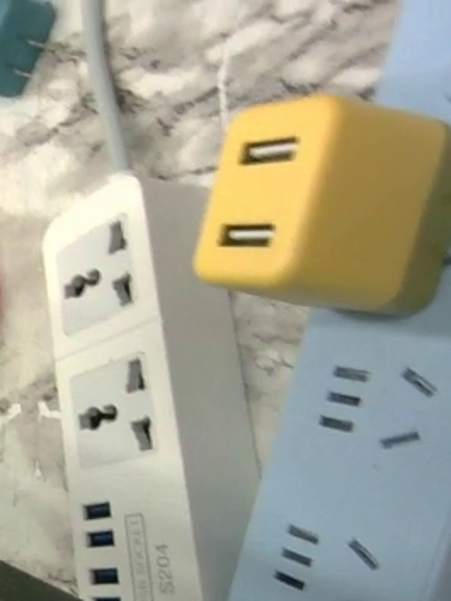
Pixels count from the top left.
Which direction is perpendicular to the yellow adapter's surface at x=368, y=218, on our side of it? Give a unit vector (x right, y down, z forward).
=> x=0.74, y=0.12, z=-0.66
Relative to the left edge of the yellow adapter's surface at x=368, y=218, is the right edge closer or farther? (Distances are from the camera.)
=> Farther
